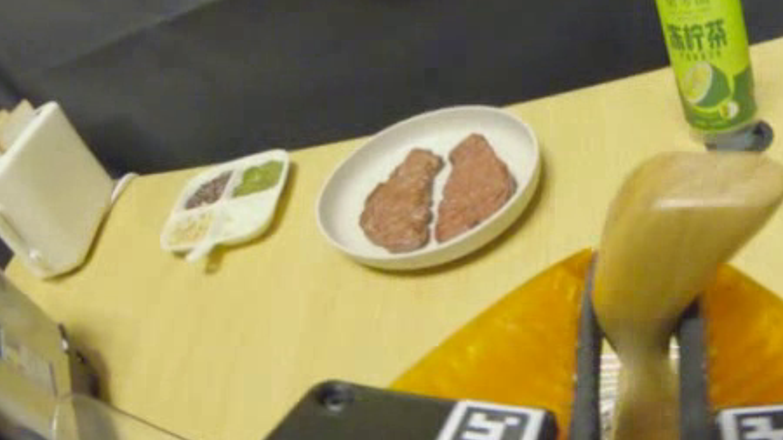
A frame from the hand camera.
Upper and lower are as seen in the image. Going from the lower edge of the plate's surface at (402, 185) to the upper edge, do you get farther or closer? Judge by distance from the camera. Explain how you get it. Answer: Normal (right, down, forward): [-0.46, -0.67, -0.58]
Result: farther
